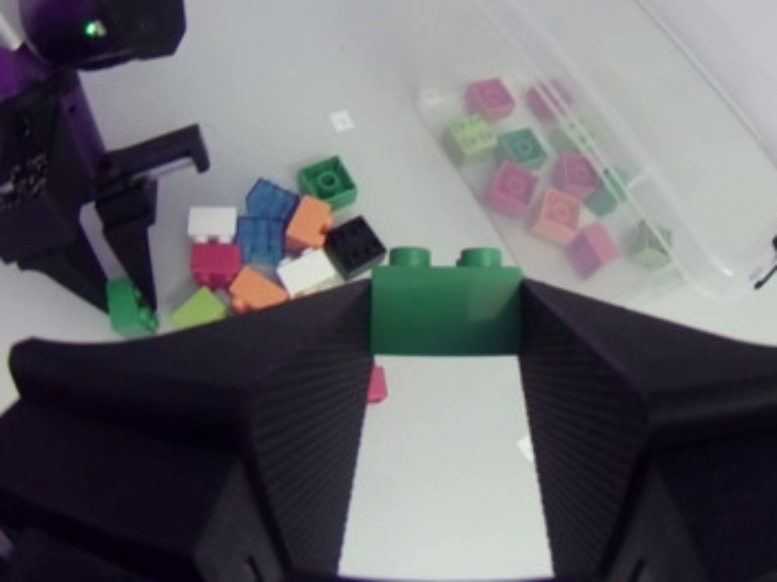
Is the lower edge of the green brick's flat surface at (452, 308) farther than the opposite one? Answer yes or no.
yes
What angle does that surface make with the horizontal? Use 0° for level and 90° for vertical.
36°
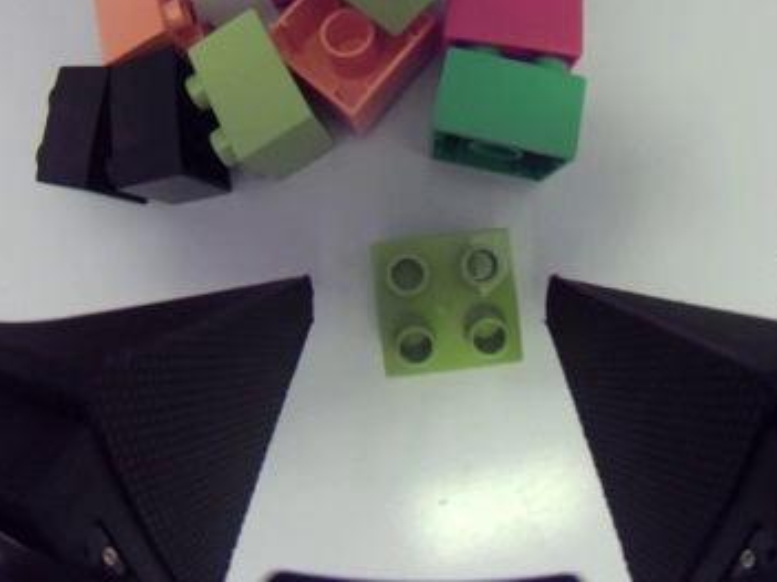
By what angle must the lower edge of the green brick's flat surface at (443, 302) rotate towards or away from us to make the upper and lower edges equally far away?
turn it 4° towards us
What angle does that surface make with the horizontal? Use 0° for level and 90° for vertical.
2°
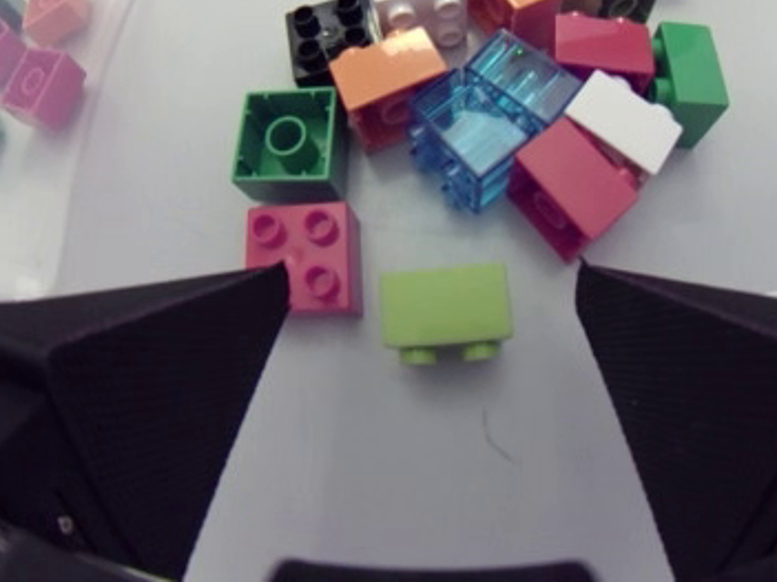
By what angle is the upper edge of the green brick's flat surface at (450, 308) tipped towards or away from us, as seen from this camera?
7° away
